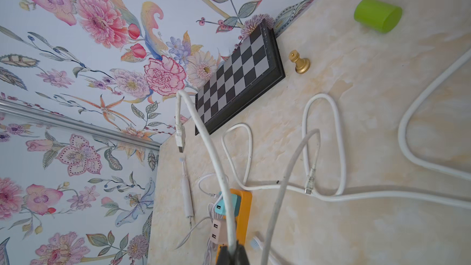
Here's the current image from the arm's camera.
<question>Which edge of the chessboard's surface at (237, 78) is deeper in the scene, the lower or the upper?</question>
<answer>upper</answer>
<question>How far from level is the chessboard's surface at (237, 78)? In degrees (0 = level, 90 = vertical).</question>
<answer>0°</answer>
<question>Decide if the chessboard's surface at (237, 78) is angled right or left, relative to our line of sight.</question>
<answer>left</answer>
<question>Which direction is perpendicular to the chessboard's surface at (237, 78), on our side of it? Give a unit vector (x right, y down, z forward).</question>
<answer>[-0.73, -0.30, -0.62]</answer>
